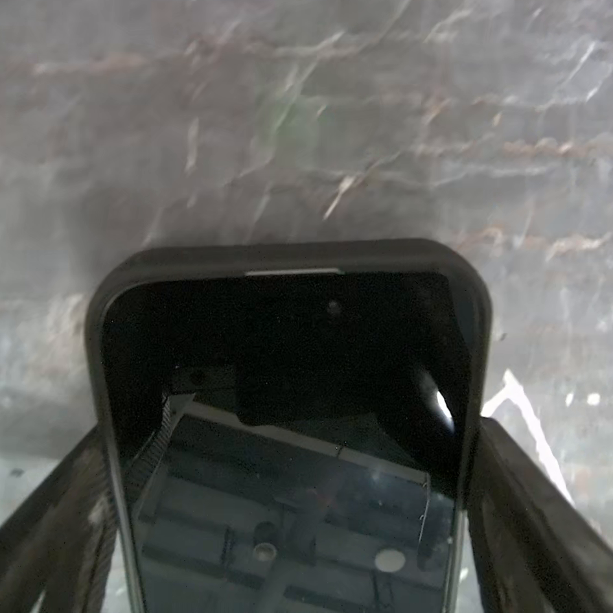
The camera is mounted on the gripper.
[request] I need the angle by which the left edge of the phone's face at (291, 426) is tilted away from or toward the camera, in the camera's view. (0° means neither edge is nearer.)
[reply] 5 degrees toward the camera
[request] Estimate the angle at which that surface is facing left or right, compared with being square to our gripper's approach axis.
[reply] 3 degrees right
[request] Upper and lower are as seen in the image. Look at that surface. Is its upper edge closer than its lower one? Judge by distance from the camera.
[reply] Yes
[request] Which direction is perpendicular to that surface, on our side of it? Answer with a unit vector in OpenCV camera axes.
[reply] [0.09, 0.48, -0.87]
